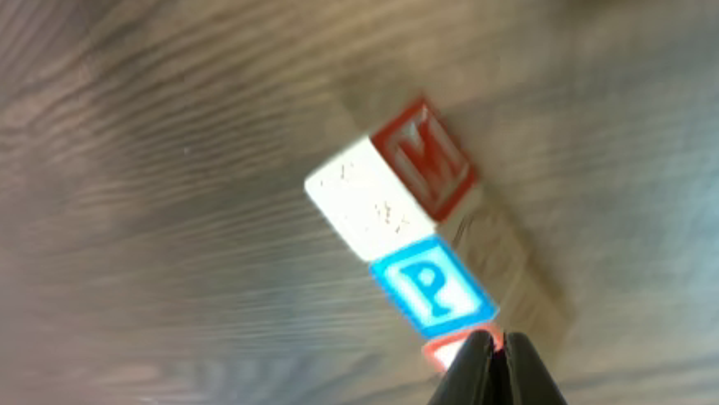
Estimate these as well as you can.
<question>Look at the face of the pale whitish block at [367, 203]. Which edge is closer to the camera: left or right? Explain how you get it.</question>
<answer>Normal (right, down, forward): (-0.53, 0.52, -0.67)
Result: The right edge.</answer>
